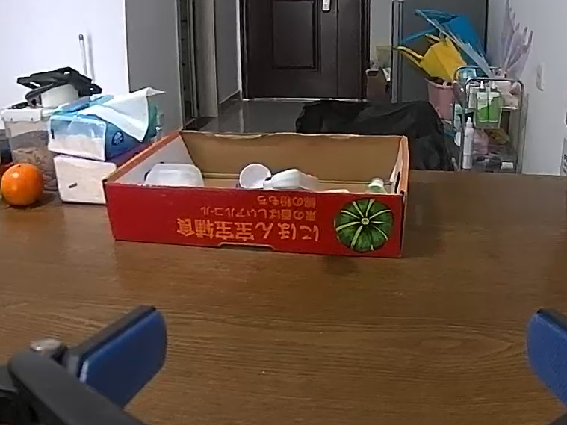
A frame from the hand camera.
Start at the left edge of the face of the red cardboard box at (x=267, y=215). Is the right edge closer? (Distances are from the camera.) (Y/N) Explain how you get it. Normal (right, down, forward): [-0.20, 0.42, -0.89]
Result: Y
